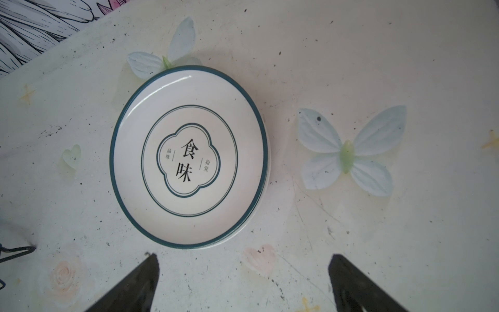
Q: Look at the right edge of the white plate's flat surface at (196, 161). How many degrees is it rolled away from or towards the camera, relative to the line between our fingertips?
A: Towards by 8 deg
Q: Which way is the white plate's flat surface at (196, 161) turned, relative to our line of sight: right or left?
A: Left
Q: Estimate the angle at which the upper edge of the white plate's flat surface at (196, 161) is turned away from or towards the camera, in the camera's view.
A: Away by 3 deg
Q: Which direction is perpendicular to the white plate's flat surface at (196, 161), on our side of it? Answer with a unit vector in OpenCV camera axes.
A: [-0.10, -0.08, -0.99]
